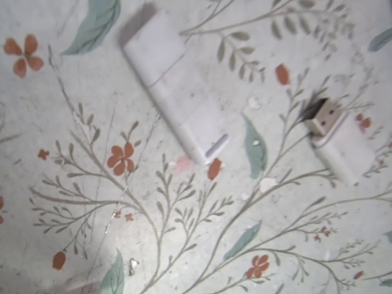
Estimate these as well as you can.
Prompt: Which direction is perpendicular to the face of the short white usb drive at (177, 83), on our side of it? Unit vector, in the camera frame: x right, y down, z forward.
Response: x=0.56, y=0.02, z=-0.83

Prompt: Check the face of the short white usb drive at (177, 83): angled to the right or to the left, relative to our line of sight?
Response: To the right

